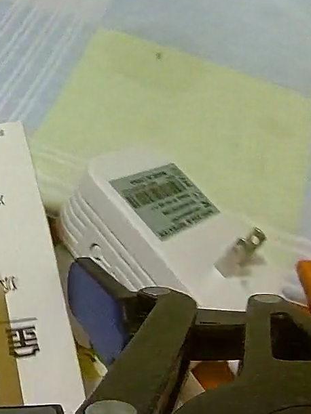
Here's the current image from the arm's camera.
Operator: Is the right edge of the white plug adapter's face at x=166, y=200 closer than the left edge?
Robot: no
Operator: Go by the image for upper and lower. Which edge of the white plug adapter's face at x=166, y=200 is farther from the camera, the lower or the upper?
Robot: upper
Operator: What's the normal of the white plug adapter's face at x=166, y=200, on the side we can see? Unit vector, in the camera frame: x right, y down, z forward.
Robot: (0.49, -0.65, -0.57)
